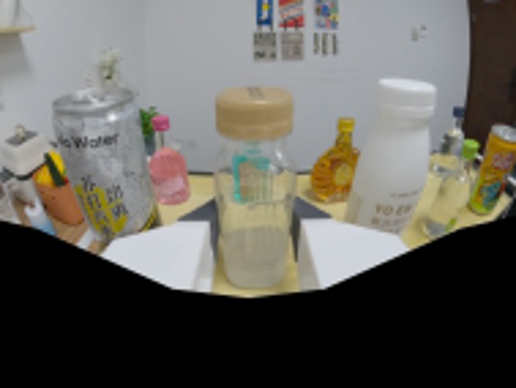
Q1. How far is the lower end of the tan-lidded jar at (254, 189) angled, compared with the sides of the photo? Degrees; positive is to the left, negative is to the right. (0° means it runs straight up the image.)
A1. 0

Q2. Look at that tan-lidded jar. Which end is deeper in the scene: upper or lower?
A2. Lower.

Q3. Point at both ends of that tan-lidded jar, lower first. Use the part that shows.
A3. (254, 285) and (253, 88)

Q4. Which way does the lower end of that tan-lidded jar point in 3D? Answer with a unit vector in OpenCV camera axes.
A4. x=0.00, y=0.82, z=0.57

